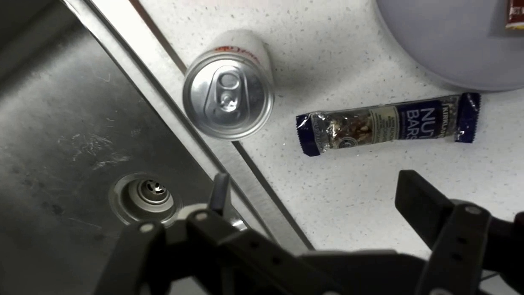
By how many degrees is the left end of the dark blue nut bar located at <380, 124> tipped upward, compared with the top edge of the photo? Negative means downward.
-8
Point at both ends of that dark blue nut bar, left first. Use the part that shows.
<297, 135> and <481, 111>
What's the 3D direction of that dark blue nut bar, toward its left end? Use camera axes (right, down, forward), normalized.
x=-0.99, y=0.13, z=0.08
